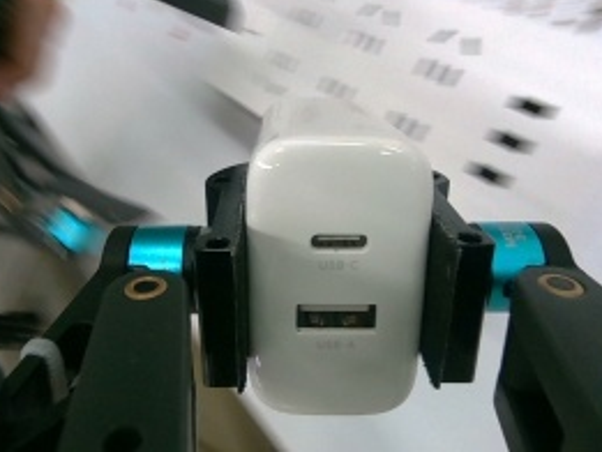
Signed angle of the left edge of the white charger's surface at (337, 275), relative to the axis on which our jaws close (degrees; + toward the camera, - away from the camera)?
-1
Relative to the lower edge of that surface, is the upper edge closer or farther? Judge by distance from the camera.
closer
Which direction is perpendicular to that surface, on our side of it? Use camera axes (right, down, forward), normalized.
x=0.04, y=0.34, z=-0.94
